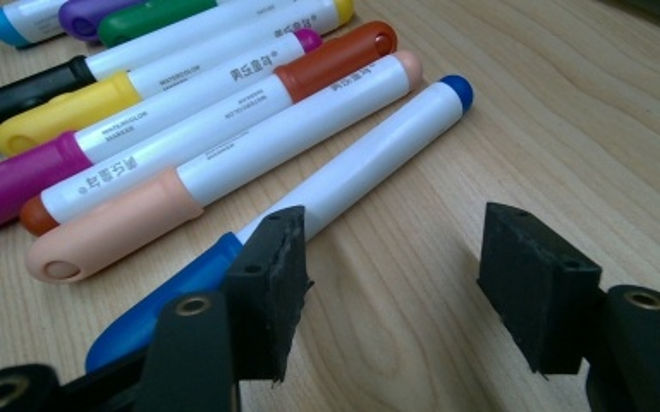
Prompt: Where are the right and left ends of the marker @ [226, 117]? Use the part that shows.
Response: [393, 30] and [23, 223]

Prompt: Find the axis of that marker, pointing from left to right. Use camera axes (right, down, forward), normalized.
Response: x=0.84, y=-0.52, z=0.13

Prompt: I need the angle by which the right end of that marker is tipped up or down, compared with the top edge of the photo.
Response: Up by 27 deg.

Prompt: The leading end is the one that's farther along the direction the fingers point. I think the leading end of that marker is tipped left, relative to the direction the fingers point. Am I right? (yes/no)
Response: No.

